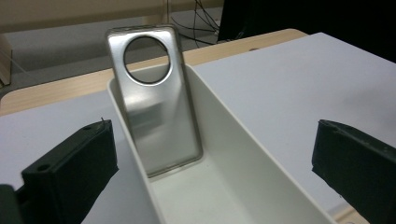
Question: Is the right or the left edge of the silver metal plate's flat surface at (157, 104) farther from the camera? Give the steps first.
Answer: Normal (right, down, forward): x=0.39, y=0.06, z=-0.92
Result: right

